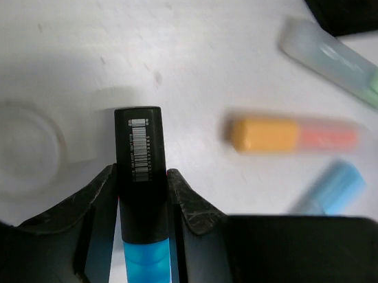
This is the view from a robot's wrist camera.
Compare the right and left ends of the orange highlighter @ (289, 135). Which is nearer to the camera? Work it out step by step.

Ends: right (359, 137); left (231, 134)
Axis, left to right (right, down, forward): [0.88, 0.01, 0.47]
Result: left

